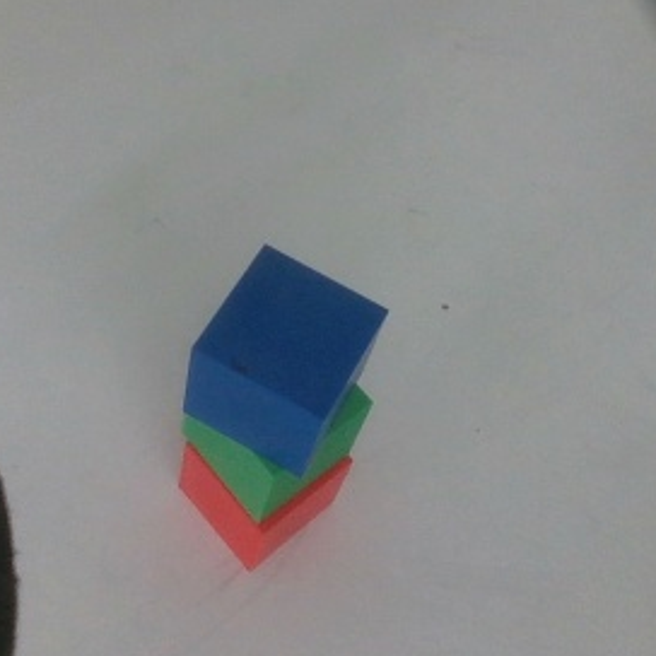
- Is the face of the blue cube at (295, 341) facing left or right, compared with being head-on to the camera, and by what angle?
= right by 5°
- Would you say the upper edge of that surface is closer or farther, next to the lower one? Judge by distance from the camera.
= farther
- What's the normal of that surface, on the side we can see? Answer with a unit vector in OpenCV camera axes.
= [0.10, -0.50, -0.86]
